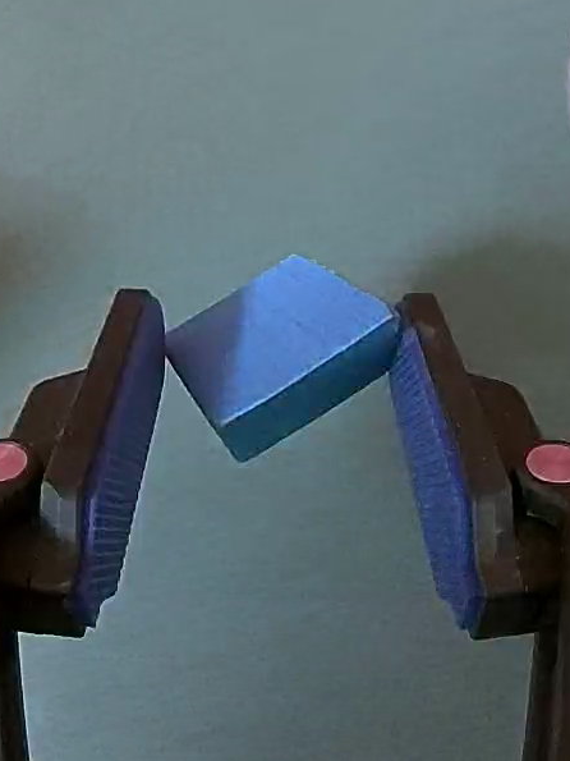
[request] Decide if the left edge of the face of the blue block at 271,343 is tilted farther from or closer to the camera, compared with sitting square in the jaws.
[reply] Farther
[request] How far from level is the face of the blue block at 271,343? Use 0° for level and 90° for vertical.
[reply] 19 degrees
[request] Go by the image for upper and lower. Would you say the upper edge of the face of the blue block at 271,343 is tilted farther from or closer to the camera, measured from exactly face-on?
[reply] Farther
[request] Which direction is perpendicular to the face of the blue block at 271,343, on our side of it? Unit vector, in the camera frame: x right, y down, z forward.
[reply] [-0.32, -0.70, -0.63]
